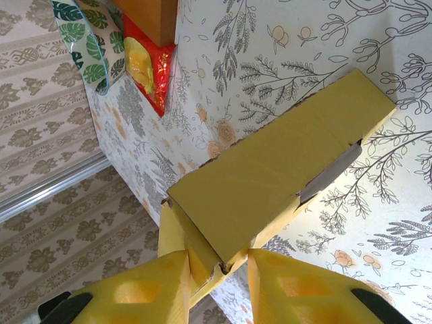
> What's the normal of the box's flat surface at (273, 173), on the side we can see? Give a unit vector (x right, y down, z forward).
[0.19, -0.53, -0.83]
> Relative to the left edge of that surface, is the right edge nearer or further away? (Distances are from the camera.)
Further away.
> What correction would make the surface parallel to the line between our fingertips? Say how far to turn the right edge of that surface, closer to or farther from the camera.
Turn it closer to the camera by 12 deg.
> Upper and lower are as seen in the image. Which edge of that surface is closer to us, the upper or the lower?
Lower.
